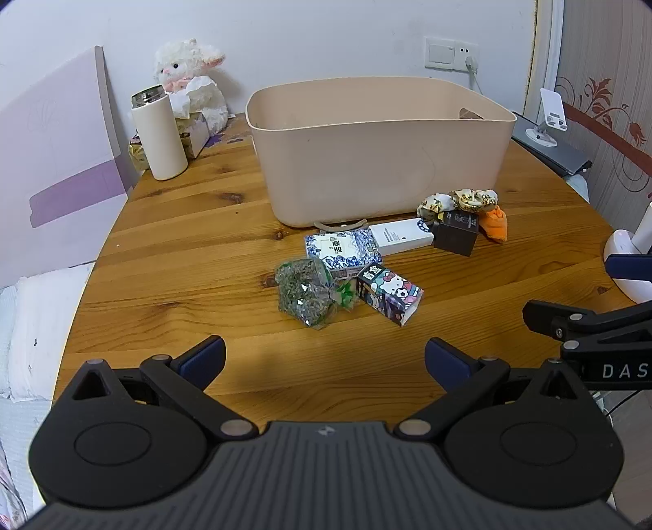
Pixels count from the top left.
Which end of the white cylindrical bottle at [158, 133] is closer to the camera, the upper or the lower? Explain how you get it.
Ends: lower [172, 177]; upper [147, 88]
Axis, upper to lower (right, down, forward): x=0.02, y=0.70, z=0.72
Result: the upper end
